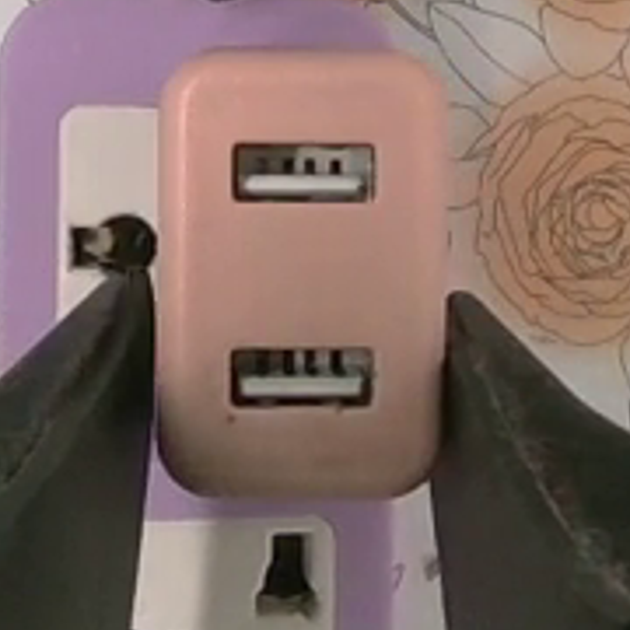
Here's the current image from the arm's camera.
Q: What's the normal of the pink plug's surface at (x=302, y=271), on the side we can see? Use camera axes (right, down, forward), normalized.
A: (-0.02, 0.15, -0.99)
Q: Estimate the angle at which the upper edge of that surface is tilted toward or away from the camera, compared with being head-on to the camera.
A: toward the camera by 7 deg
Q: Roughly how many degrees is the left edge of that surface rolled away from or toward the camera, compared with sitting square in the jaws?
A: away from the camera by 2 deg
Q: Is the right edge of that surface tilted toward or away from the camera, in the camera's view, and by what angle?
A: toward the camera by 2 deg
